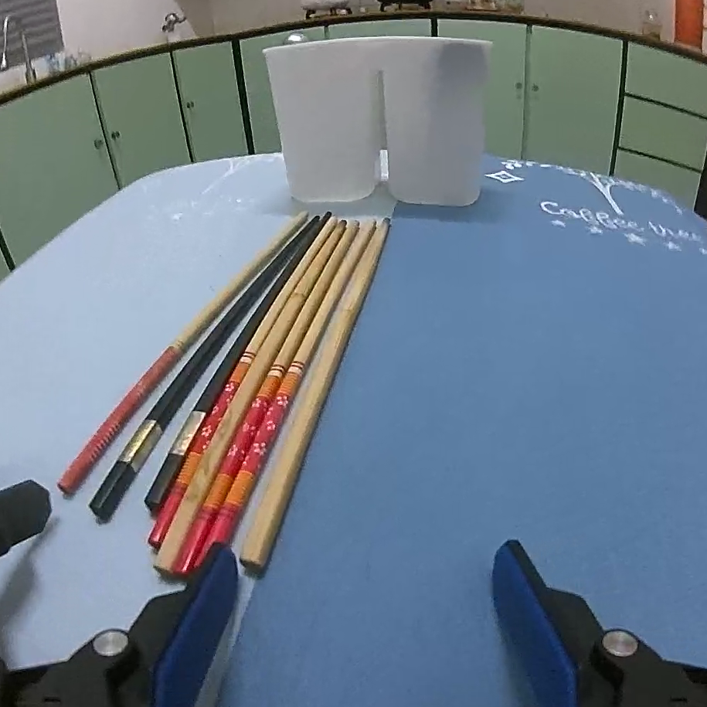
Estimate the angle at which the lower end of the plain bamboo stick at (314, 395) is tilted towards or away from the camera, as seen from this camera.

53° towards the camera.

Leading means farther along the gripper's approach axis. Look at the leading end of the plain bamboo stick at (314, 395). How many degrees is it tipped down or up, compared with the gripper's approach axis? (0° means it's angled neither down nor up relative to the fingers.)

33° up.

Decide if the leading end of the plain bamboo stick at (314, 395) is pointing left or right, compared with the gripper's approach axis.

Right.

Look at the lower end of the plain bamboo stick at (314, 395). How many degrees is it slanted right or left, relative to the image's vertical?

22° left.

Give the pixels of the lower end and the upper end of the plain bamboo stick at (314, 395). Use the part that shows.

(248, 571) and (388, 221)

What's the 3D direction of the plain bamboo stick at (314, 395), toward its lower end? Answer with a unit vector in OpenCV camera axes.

[-0.21, 0.61, -0.76]

